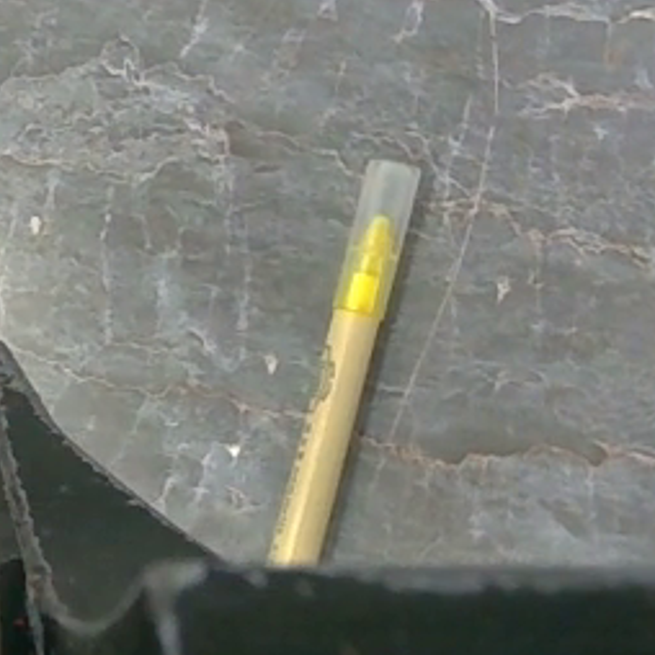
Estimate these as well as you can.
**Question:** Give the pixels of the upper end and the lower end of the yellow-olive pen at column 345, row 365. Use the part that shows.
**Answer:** column 398, row 161 and column 292, row 570

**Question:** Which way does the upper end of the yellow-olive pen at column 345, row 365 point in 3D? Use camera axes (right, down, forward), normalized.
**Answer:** x=0.25, y=-0.96, z=0.10

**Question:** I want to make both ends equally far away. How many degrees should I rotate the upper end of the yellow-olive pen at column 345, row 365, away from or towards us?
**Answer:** Turn it 4 deg towards us.

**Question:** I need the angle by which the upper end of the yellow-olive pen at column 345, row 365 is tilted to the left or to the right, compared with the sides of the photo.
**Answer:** 15 deg right.

